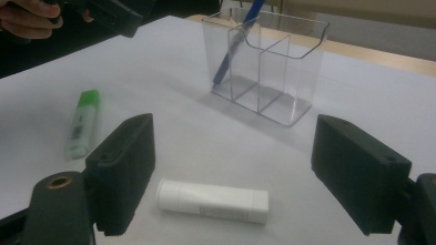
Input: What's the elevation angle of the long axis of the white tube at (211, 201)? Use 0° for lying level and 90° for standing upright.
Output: 2 deg
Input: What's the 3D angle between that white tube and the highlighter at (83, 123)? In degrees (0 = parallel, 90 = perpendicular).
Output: 65 deg
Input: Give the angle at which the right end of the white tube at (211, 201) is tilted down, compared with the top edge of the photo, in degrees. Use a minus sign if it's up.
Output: 8
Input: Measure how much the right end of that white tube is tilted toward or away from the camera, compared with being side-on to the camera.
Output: 7 deg toward
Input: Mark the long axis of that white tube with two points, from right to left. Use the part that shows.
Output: (268, 209) and (157, 193)
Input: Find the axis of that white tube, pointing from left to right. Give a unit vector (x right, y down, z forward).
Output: [0.99, 0.09, -0.13]
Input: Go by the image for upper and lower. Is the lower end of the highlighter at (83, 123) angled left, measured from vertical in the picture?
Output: yes
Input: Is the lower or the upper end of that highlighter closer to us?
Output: lower
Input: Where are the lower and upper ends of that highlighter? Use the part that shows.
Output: (74, 159) and (92, 89)
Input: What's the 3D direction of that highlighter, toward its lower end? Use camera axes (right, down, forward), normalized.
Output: [0.27, 0.63, -0.73]
